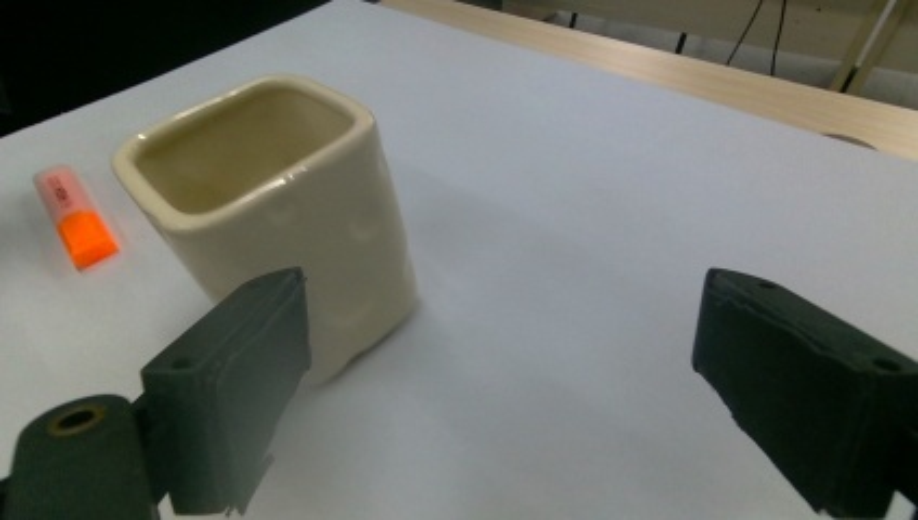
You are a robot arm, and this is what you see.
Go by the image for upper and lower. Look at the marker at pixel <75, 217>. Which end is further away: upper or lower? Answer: the upper end
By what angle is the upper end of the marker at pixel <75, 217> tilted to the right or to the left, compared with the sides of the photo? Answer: 28° to the left
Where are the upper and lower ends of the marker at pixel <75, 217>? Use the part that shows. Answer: <48, 168> and <99, 263>
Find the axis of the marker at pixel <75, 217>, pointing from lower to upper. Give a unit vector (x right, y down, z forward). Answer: [-0.68, -0.53, 0.51]
